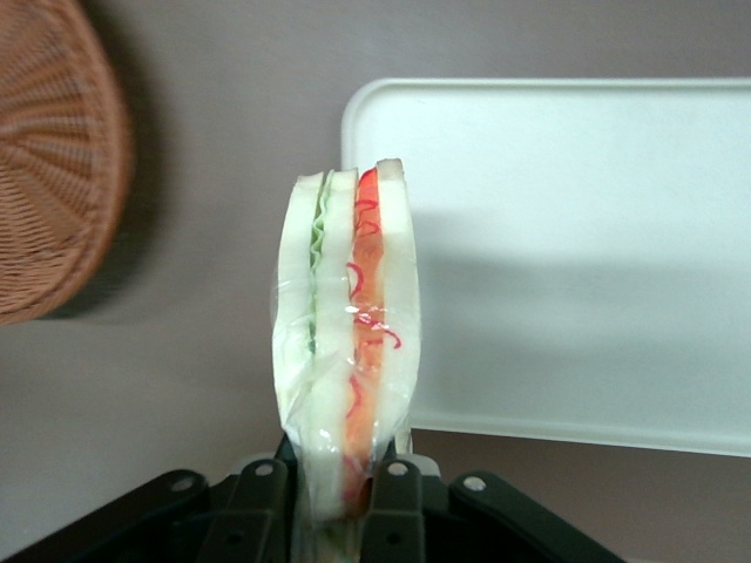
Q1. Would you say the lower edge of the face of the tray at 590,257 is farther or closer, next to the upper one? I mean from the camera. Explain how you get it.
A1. Normal (right, down, forward): (-0.14, 0.26, -0.96)
Result: Farther

